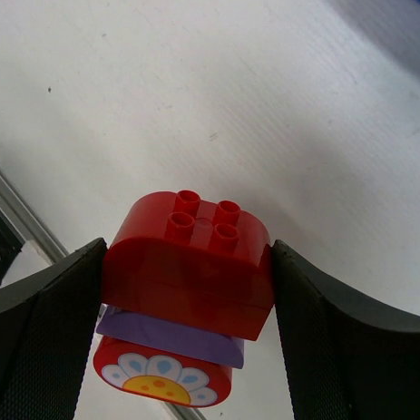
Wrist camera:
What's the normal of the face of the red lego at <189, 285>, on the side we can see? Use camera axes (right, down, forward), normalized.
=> x=-0.07, y=0.50, z=-0.86
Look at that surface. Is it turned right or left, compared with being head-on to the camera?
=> left
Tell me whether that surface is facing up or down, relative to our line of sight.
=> down
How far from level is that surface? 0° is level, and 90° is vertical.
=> 24 deg
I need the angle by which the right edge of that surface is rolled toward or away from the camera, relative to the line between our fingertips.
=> toward by 5 deg
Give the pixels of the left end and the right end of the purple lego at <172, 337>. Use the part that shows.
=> <99, 318> and <245, 355>
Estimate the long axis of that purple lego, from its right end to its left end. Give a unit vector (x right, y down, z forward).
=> x=-0.96, y=-0.27, z=-0.07
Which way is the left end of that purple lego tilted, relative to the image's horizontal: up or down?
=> up
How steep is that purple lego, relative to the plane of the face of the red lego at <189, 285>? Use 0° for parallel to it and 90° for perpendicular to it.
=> 0 deg
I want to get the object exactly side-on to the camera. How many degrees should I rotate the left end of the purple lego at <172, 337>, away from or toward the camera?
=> turn it away from the camera by 4 deg
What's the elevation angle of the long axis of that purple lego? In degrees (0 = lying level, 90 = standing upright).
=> 24 deg
